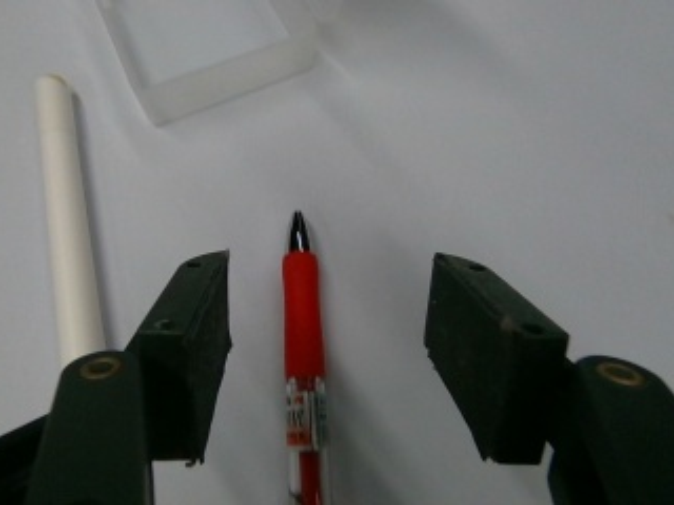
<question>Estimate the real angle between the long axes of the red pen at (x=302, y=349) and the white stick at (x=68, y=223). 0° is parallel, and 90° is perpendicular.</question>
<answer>13 degrees.</answer>
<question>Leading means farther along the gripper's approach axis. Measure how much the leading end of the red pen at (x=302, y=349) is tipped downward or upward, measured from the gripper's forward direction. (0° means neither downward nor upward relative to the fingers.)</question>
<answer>Up by 50 degrees.</answer>
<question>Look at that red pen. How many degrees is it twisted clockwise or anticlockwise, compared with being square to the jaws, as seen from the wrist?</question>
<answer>Anticlockwise by 2 degrees.</answer>
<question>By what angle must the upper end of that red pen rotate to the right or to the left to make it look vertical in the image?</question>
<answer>Turn it right by 2 degrees.</answer>
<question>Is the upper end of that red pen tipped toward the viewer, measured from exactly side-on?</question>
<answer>No.</answer>
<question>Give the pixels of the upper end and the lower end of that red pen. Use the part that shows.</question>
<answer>(x=296, y=211) and (x=309, y=504)</answer>
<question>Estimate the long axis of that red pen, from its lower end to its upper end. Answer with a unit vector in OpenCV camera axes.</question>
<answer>x=-0.07, y=-0.93, z=0.37</answer>
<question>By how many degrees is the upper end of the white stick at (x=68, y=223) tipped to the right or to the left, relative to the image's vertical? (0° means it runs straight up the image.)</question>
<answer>Left by 5 degrees.</answer>
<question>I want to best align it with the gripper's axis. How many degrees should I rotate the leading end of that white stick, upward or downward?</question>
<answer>Turn it down by 51 degrees.</answer>
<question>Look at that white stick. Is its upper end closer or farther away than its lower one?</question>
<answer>Farther away.</answer>
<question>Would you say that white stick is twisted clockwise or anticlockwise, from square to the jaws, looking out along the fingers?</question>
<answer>Anticlockwise.</answer>
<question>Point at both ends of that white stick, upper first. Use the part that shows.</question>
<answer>(x=54, y=77) and (x=81, y=361)</answer>
